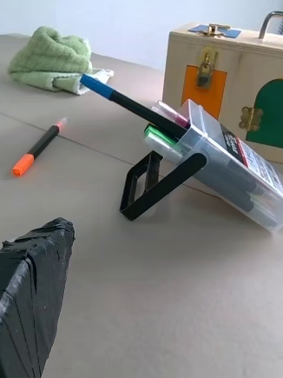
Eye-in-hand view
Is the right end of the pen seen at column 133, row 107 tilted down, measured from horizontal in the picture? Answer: yes
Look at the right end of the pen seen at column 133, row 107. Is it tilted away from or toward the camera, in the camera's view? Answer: toward
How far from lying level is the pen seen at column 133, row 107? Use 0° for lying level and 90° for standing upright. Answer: 16°
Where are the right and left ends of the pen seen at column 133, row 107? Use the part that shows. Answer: column 183, row 136 and column 81, row 76
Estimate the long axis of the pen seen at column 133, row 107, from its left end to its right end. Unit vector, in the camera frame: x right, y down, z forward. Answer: [0.84, 0.52, -0.16]
